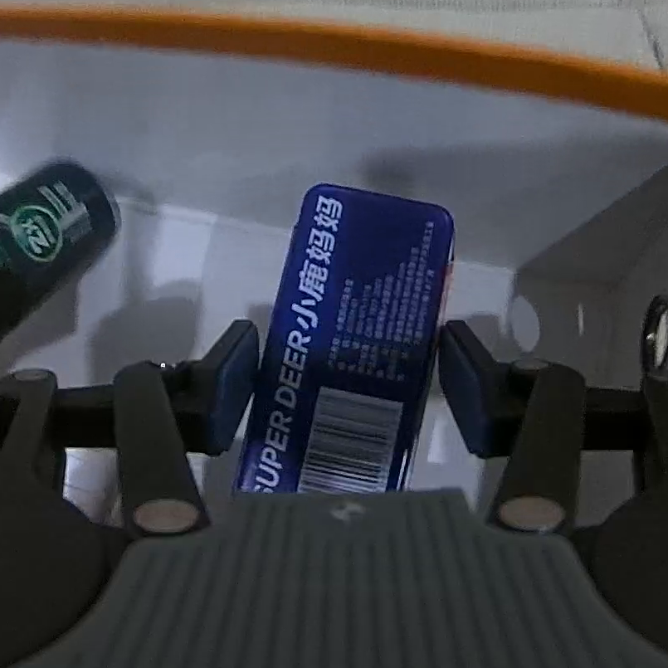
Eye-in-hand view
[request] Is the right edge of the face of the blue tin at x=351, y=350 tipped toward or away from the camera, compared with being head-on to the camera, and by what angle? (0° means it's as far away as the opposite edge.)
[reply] 2° toward the camera
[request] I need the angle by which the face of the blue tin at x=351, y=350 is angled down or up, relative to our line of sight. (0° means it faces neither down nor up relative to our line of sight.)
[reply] 4° up
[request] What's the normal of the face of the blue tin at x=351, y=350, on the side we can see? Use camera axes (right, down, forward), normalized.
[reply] x=-0.06, y=-0.10, z=-0.99
